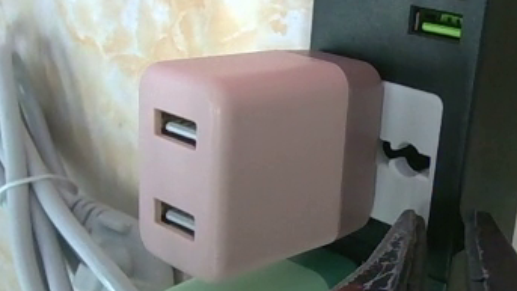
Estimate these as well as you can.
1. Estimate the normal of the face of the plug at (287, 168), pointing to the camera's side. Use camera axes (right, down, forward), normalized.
(0.59, 0.24, -0.77)
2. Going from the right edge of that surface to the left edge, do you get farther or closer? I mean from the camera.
Closer.
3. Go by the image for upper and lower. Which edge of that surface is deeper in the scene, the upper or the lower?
Lower.
